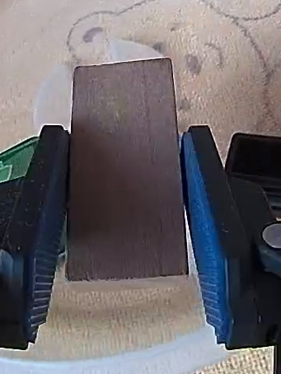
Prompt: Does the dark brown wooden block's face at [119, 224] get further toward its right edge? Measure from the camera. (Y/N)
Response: N

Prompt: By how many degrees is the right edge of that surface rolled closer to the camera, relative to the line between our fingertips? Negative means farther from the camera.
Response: 7

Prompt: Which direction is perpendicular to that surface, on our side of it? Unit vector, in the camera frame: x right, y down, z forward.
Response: (-0.11, -0.21, -0.97)

